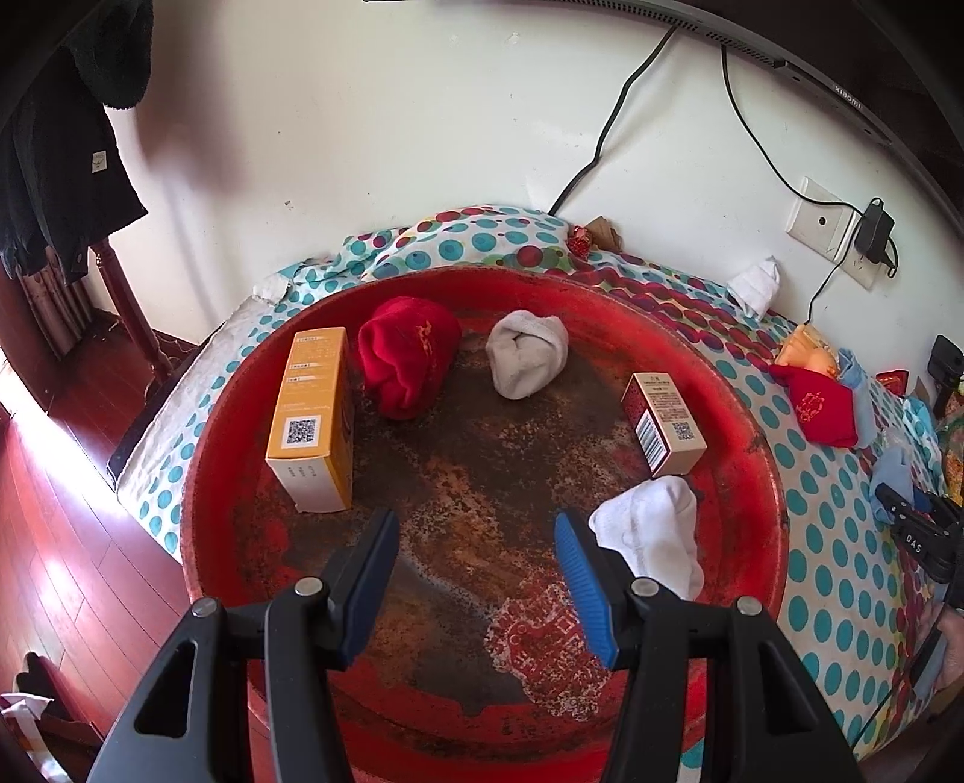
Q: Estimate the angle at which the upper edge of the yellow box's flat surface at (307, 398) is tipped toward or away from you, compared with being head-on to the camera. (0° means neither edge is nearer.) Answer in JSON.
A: {"direction": "away", "degrees": 44}
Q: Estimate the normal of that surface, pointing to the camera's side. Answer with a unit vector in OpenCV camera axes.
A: [0.08, -0.68, -0.73]
